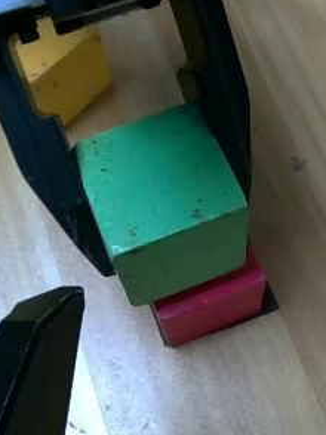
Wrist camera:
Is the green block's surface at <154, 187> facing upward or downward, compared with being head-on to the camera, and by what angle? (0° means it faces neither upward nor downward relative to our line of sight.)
upward by 33°

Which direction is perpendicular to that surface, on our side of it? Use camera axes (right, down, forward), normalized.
x=-0.10, y=-0.50, z=-0.86

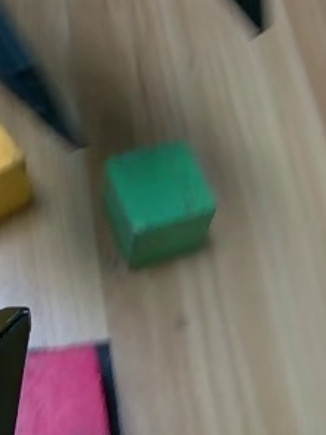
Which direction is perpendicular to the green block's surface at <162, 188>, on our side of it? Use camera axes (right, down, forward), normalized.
x=0.10, y=-0.53, z=-0.84

